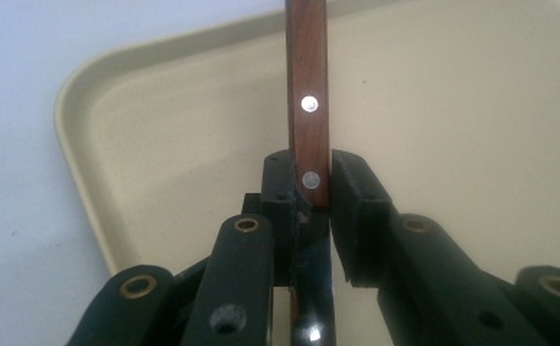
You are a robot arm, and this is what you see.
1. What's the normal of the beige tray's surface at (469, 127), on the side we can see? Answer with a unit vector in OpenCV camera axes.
x=0.20, y=-0.38, z=-0.90
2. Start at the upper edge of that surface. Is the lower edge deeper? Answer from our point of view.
no
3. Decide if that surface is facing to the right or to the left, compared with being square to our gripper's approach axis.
right
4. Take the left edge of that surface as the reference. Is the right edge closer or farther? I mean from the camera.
farther
